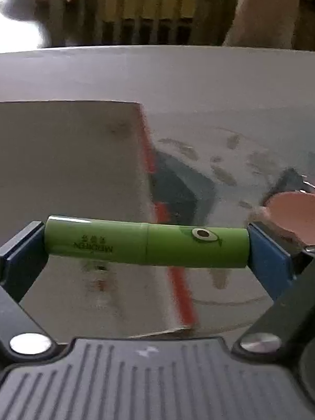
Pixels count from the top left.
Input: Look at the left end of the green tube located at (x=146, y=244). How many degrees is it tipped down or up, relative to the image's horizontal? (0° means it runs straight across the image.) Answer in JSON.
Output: {"direction": "up", "degrees": 5}
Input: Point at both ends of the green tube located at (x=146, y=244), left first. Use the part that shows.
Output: (x=44, y=232) and (x=248, y=251)
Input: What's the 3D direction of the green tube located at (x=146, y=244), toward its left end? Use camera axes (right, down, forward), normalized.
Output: (-1.00, -0.09, -0.01)
